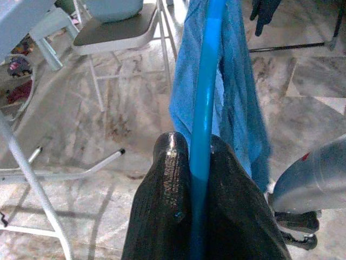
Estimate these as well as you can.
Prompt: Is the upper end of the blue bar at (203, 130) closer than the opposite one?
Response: No

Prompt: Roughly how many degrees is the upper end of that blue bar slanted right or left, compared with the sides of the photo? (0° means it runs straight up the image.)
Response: Right by 4°

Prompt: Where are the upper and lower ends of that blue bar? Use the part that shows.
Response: (212, 0) and (193, 259)

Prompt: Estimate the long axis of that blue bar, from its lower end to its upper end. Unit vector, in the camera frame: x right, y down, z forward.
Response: x=0.12, y=-0.91, z=0.40

